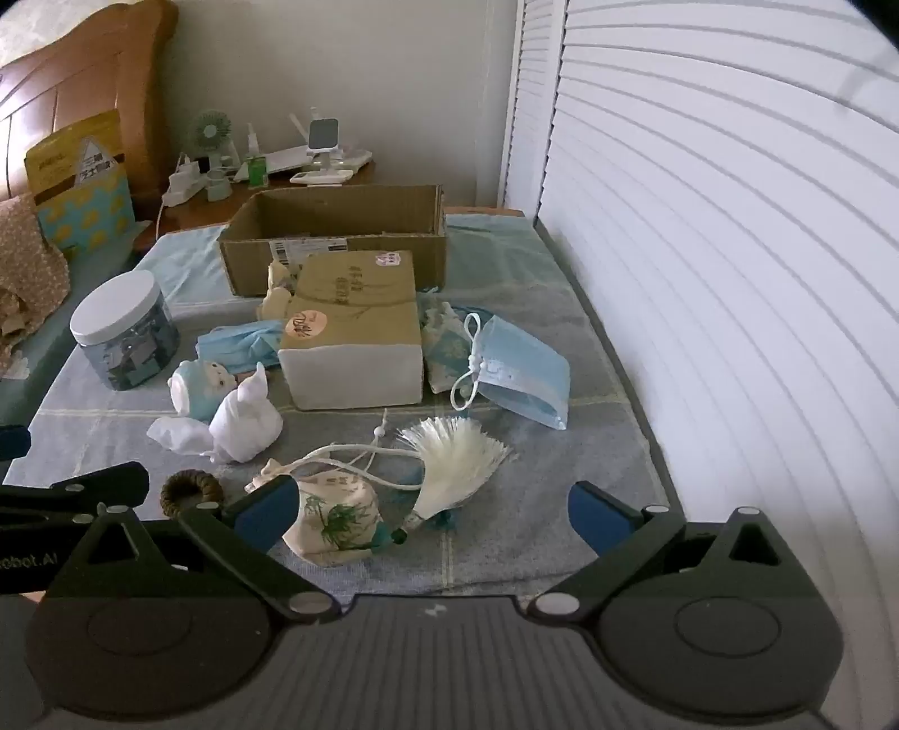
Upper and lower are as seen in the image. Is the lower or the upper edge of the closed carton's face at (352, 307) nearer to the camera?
Lower
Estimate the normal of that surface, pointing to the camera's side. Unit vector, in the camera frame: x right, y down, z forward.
x=0.06, y=-0.72, z=-0.69
